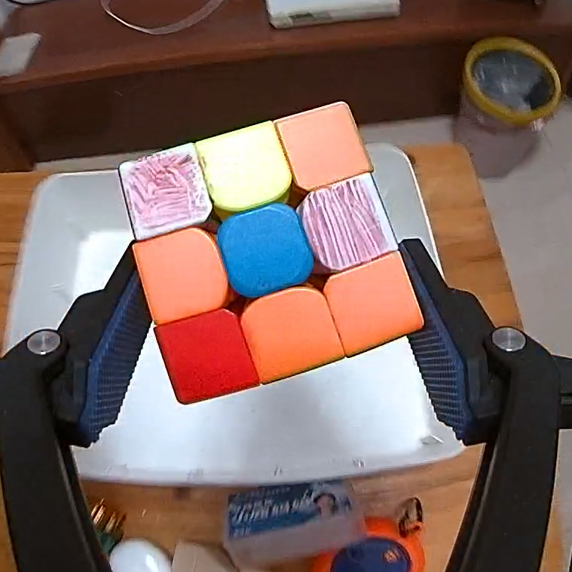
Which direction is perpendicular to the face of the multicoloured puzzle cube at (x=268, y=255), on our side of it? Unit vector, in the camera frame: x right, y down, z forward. (0.03, -0.01, -1.00)
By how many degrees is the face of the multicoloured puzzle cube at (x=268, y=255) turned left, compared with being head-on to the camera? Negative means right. 0
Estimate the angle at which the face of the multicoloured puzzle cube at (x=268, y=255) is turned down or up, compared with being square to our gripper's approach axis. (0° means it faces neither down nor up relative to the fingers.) up by 35 degrees
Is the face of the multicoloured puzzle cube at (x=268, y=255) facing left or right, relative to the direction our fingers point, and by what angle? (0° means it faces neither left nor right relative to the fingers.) right by 1 degree
